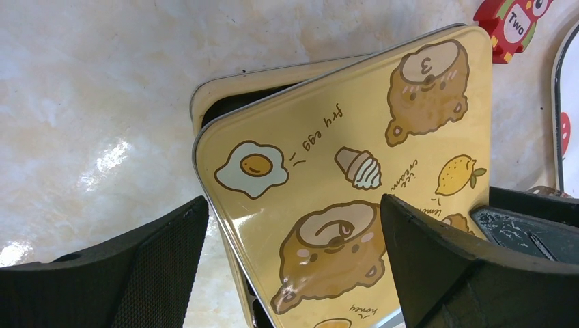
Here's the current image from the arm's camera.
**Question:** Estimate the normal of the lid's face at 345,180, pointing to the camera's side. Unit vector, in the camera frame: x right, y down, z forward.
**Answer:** [0.35, 0.32, -0.88]

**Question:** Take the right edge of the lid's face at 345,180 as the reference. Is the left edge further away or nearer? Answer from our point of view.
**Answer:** Nearer.

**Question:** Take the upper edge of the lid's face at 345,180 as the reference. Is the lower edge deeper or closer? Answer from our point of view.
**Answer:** Deeper.

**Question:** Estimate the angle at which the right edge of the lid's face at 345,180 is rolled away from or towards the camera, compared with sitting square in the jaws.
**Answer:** Away from the camera by 21°.

